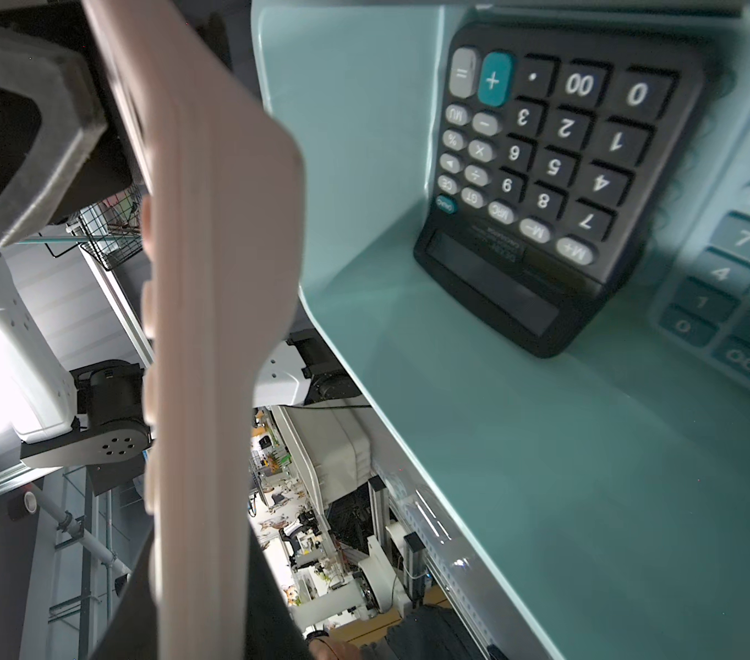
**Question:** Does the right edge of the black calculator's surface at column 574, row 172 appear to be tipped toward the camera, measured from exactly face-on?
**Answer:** yes

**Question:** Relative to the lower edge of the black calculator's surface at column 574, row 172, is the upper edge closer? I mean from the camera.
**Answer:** yes

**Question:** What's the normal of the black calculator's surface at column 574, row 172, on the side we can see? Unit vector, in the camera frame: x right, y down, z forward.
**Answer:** [-0.83, 0.40, -0.38]

